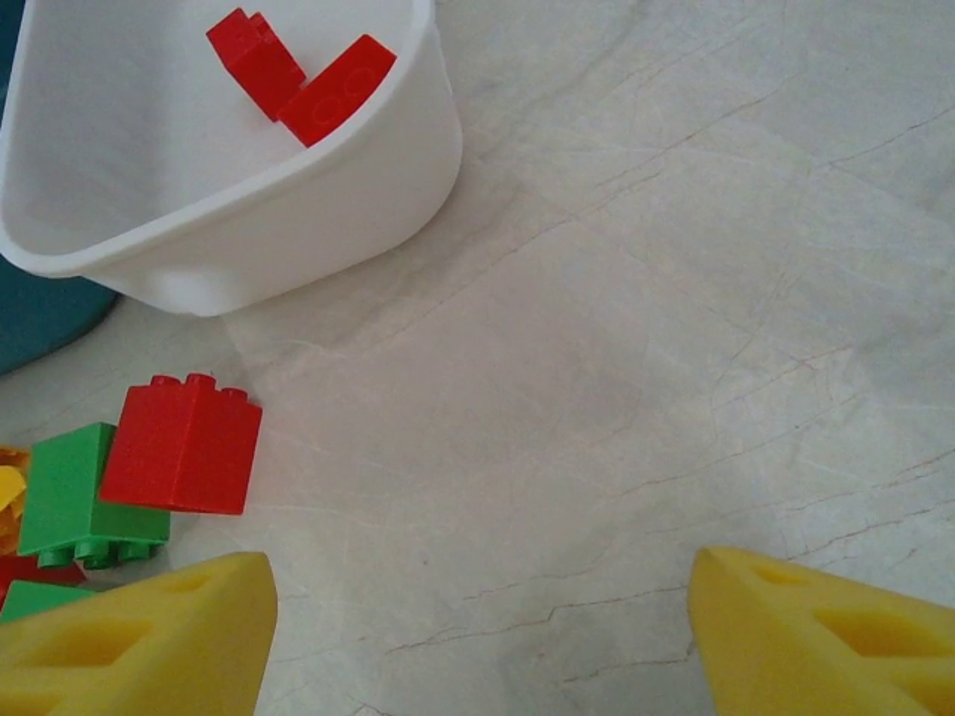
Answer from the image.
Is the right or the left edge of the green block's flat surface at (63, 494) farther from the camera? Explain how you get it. Normal (right, down, forward): (-0.33, -0.34, -0.88)
Result: The left edge
